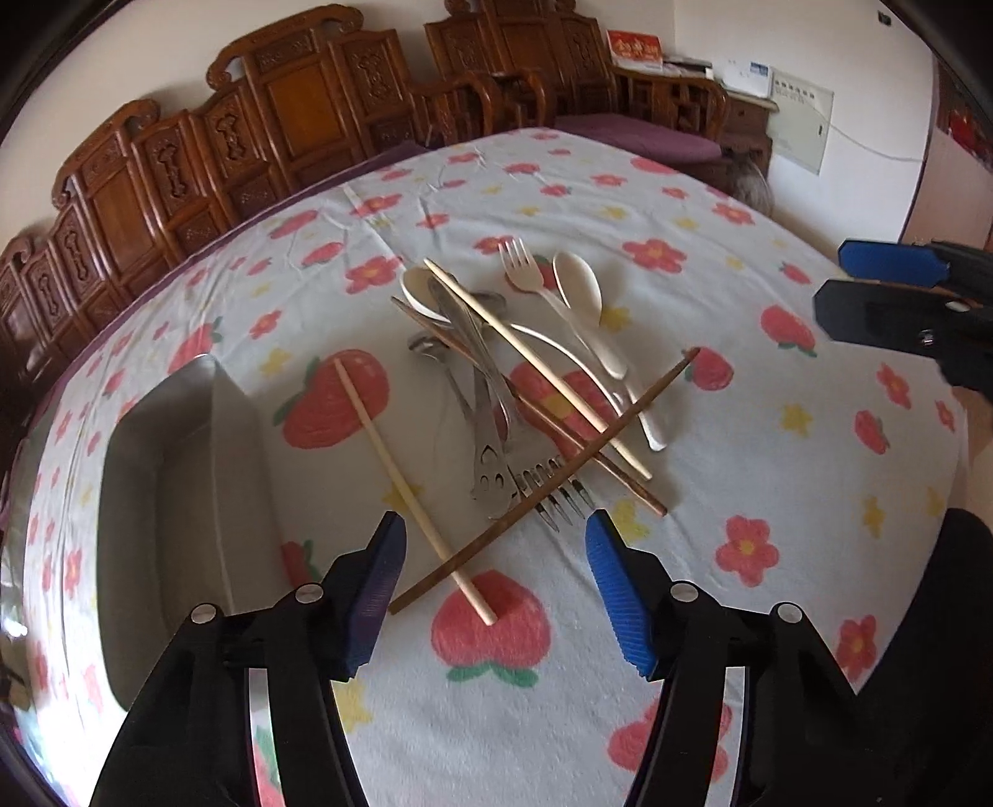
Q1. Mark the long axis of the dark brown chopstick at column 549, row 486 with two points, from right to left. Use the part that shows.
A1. column 698, row 348 and column 389, row 611

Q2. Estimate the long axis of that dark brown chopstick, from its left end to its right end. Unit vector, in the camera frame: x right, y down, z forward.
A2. x=0.77, y=-0.59, z=0.23

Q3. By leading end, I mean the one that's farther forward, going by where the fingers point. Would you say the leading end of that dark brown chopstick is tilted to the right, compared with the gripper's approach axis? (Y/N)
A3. Y

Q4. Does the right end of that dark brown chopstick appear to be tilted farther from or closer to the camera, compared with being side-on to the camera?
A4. farther from the camera

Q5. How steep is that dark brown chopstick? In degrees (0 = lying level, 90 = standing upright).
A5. 5°

